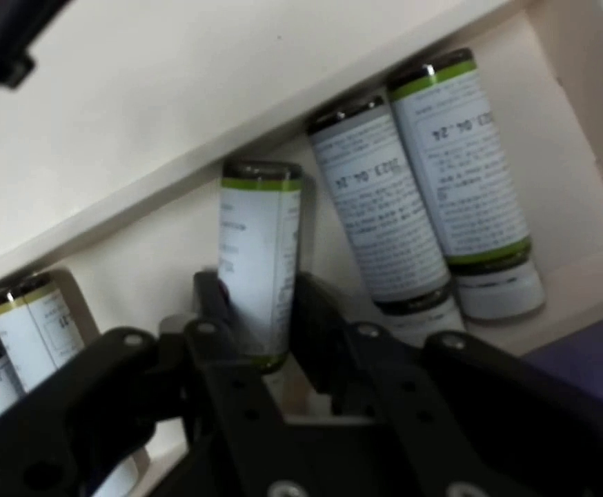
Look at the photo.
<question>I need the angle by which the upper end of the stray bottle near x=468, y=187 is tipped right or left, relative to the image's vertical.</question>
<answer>18° left.</answer>
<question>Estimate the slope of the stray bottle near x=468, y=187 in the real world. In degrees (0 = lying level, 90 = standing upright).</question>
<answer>4°.</answer>
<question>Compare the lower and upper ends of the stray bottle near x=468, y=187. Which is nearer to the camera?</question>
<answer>Upper.</answer>
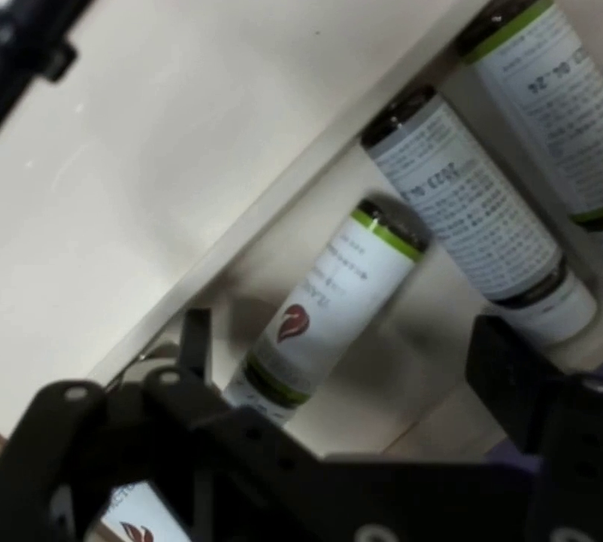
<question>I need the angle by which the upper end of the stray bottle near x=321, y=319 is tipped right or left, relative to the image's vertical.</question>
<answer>39° right.</answer>
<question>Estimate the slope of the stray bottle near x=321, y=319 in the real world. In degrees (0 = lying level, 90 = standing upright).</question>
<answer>4°.</answer>
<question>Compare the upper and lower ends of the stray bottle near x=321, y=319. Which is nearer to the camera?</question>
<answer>Upper.</answer>
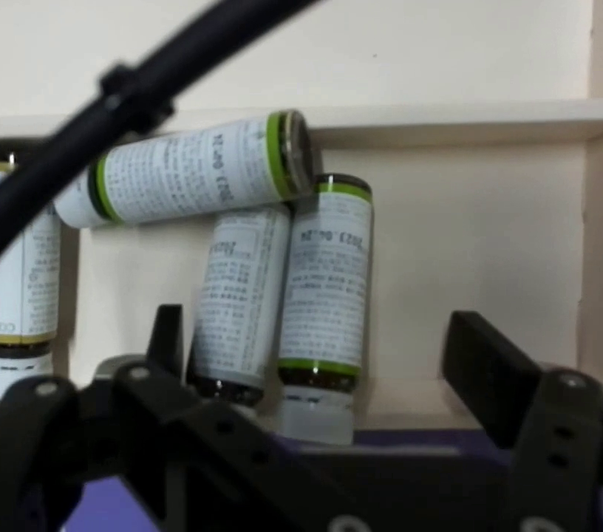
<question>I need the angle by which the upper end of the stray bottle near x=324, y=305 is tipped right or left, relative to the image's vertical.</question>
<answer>5° right.</answer>
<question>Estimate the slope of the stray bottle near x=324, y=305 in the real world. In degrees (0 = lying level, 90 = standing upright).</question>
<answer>12°.</answer>
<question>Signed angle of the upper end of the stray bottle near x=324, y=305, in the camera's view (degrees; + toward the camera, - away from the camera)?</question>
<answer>-3</answer>
